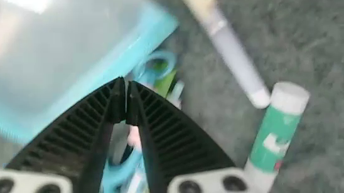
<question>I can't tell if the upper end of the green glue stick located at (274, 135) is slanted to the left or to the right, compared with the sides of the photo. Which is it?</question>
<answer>to the right</answer>
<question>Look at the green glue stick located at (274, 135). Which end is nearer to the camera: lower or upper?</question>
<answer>the upper end</answer>
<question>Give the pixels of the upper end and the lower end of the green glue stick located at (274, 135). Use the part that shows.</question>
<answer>(294, 83) and (253, 188)</answer>
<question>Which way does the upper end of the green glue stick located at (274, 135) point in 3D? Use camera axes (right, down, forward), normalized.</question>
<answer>x=0.21, y=-0.85, z=-0.48</answer>
